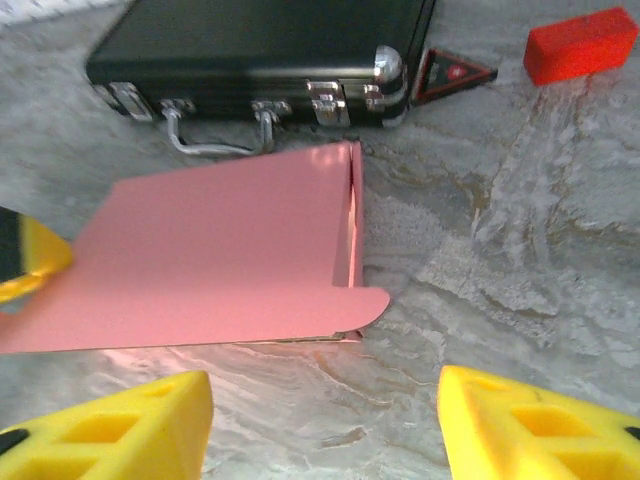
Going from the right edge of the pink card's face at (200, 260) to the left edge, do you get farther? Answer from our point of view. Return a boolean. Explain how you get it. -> Normal (right, down, forward): x=-0.24, y=-0.70, z=-0.68
Result: True
